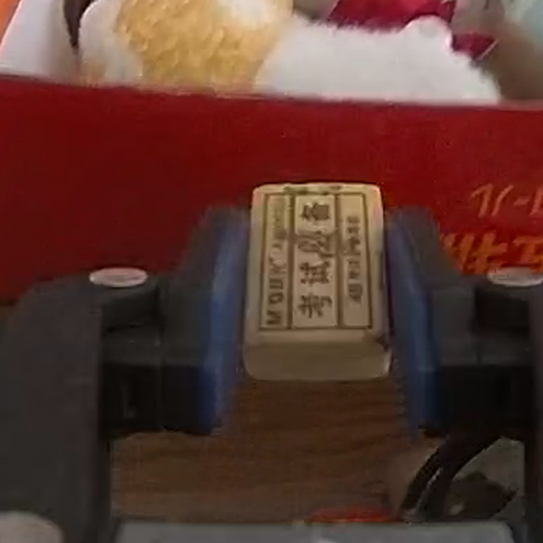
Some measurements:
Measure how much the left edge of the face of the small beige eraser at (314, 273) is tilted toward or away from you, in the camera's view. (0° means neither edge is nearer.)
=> away by 5 degrees
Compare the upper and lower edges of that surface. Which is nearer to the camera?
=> lower
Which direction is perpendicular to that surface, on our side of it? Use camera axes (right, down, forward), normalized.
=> x=-0.11, y=-0.56, z=-0.82
